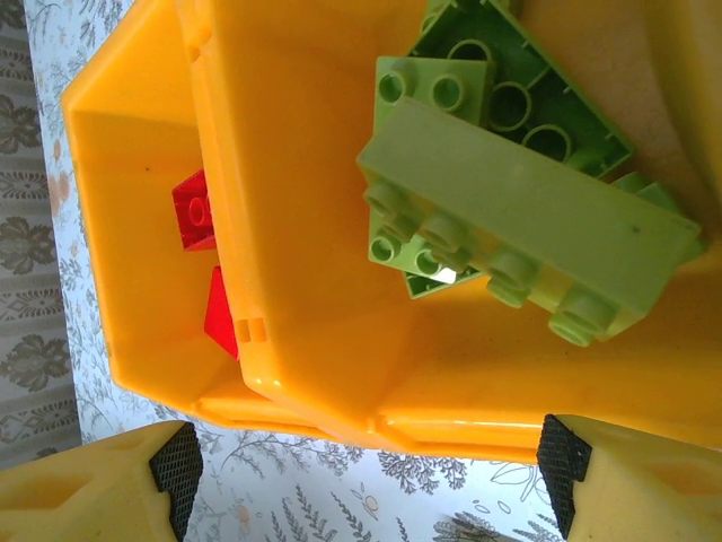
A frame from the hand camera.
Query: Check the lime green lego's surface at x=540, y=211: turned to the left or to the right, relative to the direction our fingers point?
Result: left
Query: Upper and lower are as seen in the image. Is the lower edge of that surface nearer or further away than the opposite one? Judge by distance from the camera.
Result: nearer
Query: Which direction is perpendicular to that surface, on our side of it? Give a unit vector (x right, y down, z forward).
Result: [-0.30, -0.26, -0.92]
